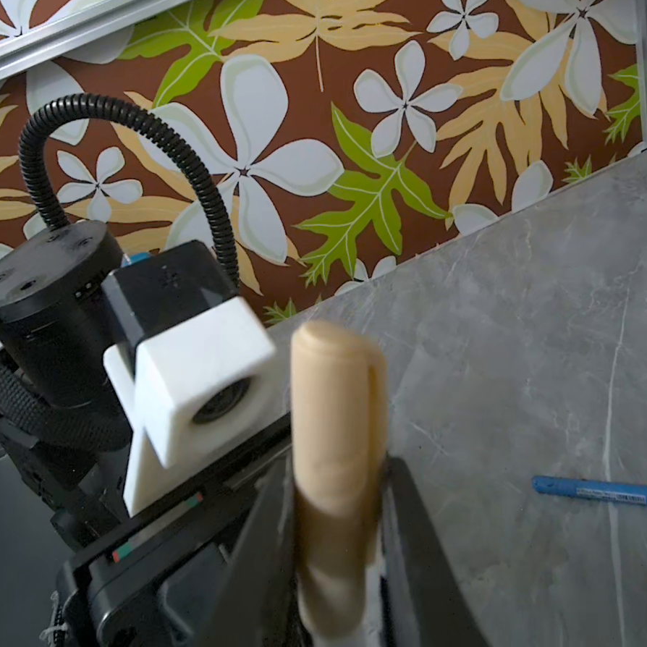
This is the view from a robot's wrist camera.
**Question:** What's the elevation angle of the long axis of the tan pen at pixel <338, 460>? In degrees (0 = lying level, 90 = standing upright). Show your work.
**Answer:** Ends: lower <333, 637>; upper <342, 320>
Axis, upper to lower (right, down, forward): [-0.02, 0.94, 0.33]
Up: [-0.35, -0.73, -0.59]
Result: 61 degrees

